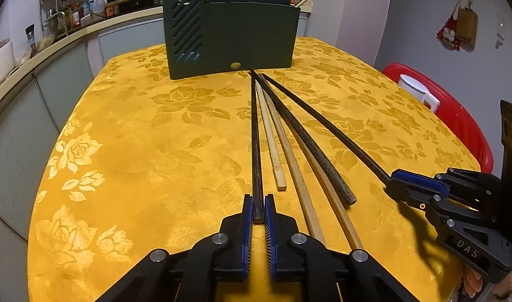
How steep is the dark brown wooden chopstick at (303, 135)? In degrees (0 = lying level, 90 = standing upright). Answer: 1 deg
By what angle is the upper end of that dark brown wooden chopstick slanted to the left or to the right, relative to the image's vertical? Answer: 37 deg left
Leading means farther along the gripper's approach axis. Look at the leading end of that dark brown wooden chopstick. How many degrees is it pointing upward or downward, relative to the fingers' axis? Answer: 30 deg up
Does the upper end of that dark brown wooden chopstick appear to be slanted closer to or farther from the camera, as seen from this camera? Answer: Farther
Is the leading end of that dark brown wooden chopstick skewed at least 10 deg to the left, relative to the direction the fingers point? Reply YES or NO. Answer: YES
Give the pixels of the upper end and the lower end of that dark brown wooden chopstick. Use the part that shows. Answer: (250, 70) and (352, 204)
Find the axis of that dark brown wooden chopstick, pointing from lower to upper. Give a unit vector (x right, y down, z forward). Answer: [-0.32, -0.67, 0.67]
